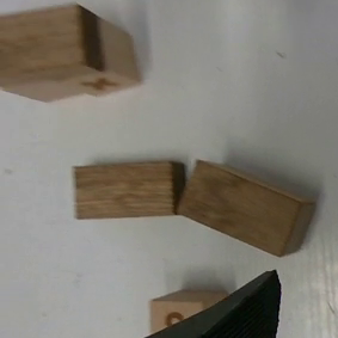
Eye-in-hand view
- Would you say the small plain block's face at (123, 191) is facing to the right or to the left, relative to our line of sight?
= Left
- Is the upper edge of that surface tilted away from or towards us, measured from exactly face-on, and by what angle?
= Away by 1°
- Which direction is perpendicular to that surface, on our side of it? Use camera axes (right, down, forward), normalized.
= (-0.51, -0.06, -0.86)
